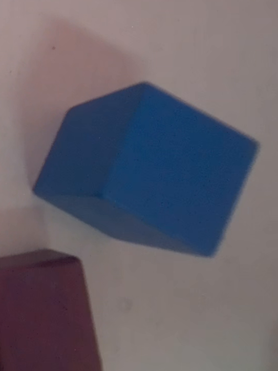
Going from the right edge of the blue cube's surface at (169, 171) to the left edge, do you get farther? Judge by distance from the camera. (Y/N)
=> N
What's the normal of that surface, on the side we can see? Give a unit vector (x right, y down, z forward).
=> [0.64, 0.00, -0.77]
